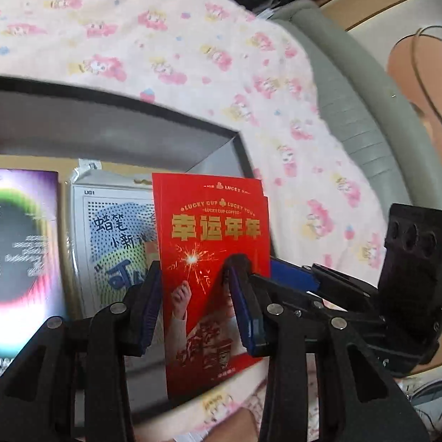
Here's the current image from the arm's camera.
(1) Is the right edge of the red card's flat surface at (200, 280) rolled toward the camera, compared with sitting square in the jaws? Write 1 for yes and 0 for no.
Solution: 0
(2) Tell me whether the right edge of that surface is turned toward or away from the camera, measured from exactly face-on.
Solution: away from the camera
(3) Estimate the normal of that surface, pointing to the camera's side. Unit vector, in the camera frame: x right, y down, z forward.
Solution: (0.40, -0.20, -0.89)
